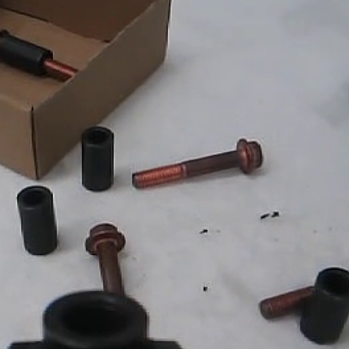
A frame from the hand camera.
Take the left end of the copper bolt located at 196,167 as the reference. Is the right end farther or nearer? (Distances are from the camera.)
Farther
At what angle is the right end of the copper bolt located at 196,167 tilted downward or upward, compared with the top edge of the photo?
Up by 13°
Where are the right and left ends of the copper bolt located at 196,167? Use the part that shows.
262,152 and 132,182
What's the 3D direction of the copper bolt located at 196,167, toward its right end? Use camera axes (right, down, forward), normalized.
x=0.94, y=-0.21, z=0.27
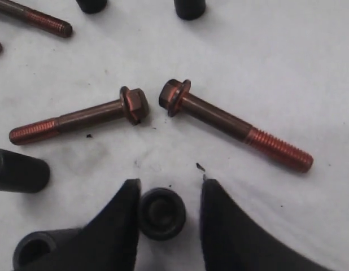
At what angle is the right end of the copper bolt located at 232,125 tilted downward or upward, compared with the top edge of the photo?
Down by 28°
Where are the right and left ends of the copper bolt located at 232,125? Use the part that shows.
310,167 and 162,89
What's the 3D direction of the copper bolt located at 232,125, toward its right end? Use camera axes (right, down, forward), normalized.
x=0.86, y=0.48, z=-0.15
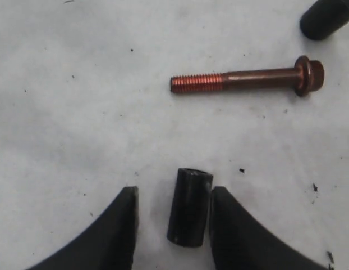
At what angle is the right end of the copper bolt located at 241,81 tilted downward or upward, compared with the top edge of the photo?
Up by 4°
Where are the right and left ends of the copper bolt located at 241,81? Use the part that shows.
324,75 and 170,86
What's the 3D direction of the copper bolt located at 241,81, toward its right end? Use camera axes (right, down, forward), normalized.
x=1.00, y=-0.06, z=-0.05
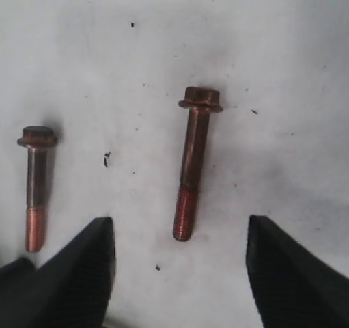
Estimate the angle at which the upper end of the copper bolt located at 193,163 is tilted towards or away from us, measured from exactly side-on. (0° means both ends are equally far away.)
Towards by 16°
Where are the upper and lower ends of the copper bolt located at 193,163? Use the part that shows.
204,87 and 181,241
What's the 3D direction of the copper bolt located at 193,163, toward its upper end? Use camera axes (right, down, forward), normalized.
x=0.13, y=-0.96, z=-0.26
